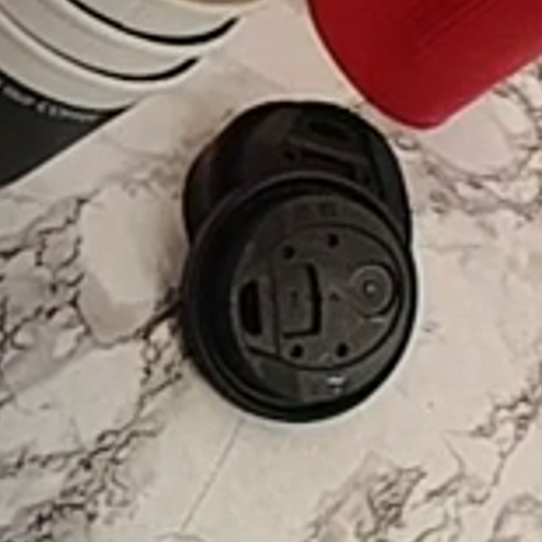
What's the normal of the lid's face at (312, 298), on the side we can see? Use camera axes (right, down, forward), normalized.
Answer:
[0.42, -0.05, -0.91]
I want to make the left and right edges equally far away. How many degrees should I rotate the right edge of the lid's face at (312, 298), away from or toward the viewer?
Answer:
turn it 27° toward the viewer
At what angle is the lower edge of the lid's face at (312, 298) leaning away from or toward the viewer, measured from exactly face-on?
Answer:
1° toward
